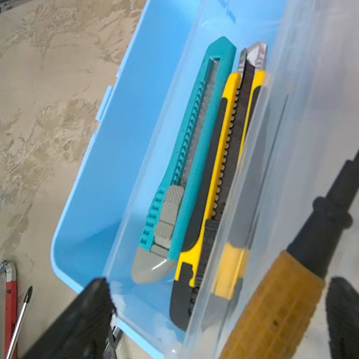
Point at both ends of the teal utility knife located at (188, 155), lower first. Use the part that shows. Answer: (149, 287) and (223, 36)
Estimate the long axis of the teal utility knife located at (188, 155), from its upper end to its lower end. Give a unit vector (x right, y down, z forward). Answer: (-0.30, 0.95, -0.09)
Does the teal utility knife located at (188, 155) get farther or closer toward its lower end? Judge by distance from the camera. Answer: closer
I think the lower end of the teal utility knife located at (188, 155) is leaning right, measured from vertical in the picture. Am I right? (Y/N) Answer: N
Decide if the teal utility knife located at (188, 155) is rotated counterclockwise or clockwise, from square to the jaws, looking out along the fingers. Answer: clockwise
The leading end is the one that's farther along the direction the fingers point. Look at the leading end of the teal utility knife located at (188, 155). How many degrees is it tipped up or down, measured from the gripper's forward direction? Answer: up by 46°
